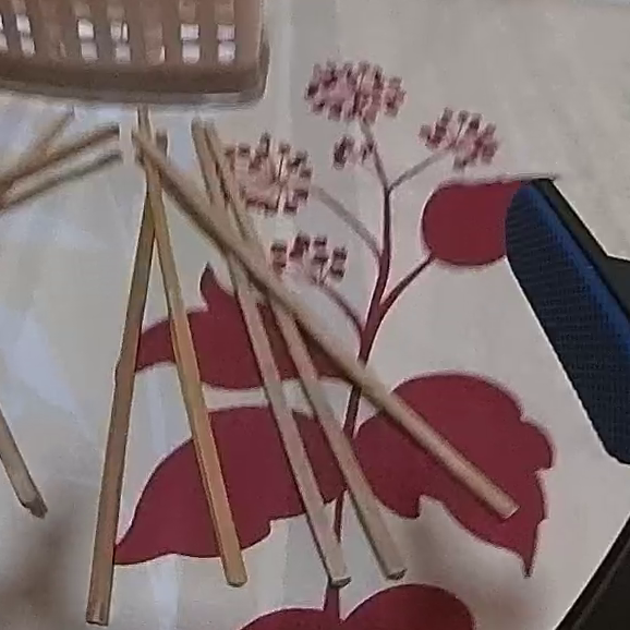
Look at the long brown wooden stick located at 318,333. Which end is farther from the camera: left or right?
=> left
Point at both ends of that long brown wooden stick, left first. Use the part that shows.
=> 134,135 and 513,513
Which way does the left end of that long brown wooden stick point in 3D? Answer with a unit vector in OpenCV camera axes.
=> [-0.64, -0.66, 0.40]
